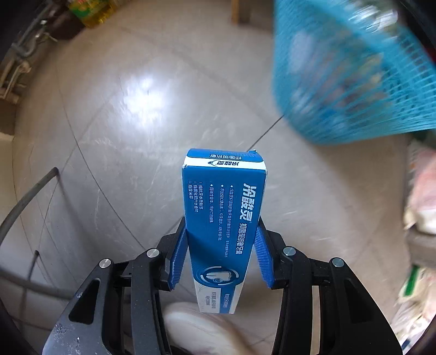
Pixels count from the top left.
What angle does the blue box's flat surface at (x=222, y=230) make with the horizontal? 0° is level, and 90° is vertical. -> 27 degrees.
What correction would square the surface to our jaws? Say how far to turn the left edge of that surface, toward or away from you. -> Turn it 1 degree away from me.
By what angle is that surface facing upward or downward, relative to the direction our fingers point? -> 7 degrees downward.
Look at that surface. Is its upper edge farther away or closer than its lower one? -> Closer.
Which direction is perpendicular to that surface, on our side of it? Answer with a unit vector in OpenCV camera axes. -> [-0.01, 0.36, -0.93]
